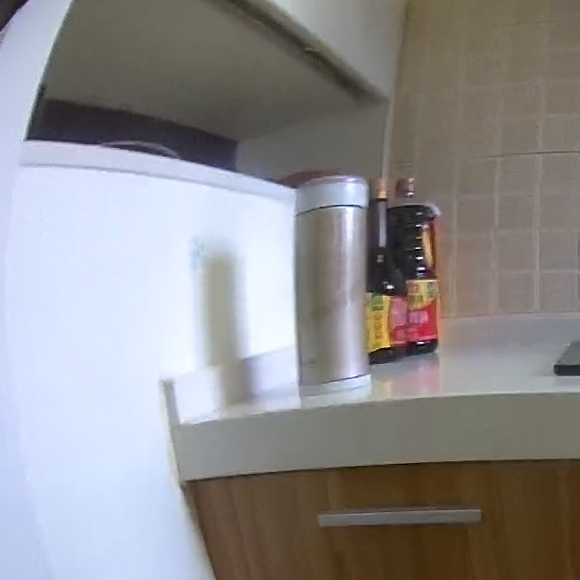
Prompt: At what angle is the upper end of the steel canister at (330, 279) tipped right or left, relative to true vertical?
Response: right by 3°

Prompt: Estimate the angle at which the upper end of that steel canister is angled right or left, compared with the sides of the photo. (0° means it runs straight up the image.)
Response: left by 1°

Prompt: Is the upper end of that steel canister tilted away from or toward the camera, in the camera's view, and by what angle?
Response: away by 5°

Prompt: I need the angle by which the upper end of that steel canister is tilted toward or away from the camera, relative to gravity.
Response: away by 1°

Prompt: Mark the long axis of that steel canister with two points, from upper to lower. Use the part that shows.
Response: (332, 175) and (335, 383)

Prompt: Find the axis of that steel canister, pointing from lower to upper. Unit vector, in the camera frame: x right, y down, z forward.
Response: x=-0.09, y=-0.99, z=0.07

